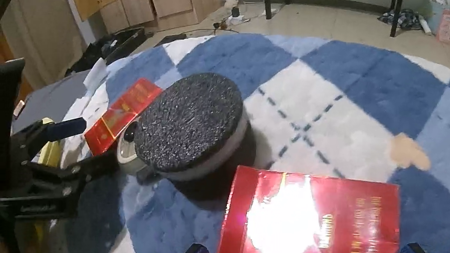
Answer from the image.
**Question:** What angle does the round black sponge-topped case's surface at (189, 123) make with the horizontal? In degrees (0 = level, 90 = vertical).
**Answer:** 4 degrees.

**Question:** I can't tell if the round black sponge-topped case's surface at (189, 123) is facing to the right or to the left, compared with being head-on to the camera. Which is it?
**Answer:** Left.

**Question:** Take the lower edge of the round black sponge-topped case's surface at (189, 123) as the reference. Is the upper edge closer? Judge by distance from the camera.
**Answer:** Nope.

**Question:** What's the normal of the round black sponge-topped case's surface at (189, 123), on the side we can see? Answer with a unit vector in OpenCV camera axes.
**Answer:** x=-0.30, y=-0.56, z=-0.77

